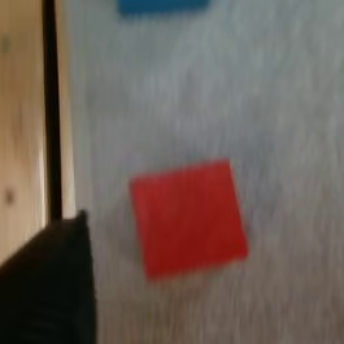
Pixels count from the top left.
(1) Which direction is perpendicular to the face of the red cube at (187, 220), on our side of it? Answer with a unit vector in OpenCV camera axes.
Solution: x=0.01, y=-0.12, z=-0.99
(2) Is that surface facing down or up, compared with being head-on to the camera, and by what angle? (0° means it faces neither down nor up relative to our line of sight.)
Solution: 3° up.
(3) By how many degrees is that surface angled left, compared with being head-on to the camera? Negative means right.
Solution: -2
